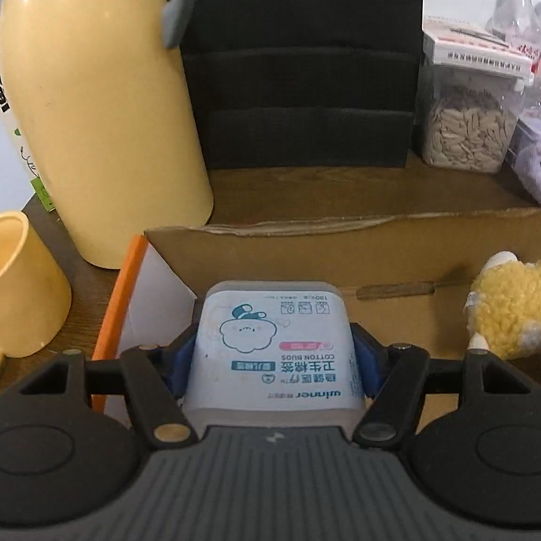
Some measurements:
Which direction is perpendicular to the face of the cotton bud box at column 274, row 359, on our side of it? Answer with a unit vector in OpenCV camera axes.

[0.02, -0.70, -0.72]

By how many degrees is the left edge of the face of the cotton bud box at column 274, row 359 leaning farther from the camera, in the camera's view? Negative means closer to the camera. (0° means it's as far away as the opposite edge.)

-2

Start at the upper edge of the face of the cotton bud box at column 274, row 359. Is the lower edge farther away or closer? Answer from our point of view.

closer

